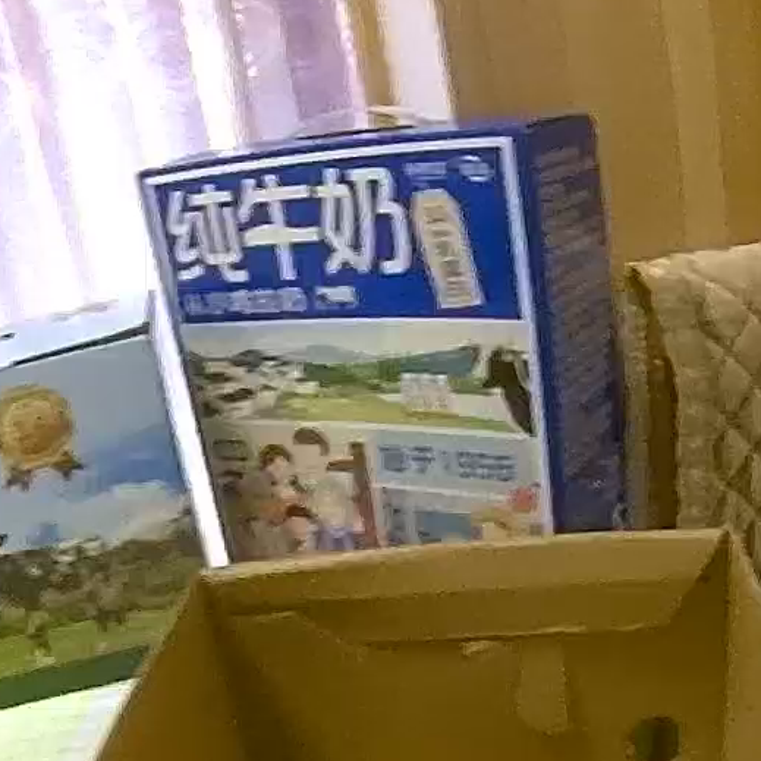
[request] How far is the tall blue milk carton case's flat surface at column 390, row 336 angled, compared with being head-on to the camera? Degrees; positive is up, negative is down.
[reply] -18
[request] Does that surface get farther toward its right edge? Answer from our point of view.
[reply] Nope.
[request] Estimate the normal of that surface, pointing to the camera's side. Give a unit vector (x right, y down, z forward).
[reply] [-0.50, 0.30, -0.81]
